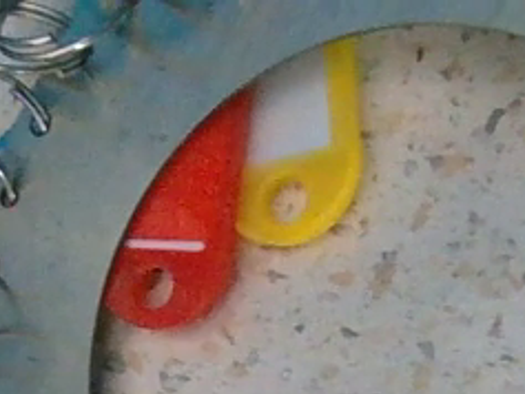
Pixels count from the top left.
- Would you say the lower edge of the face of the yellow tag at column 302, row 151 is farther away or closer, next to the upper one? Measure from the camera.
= closer
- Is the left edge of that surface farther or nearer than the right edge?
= farther
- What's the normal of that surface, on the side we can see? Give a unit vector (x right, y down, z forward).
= x=-0.48, y=-0.32, z=-0.81
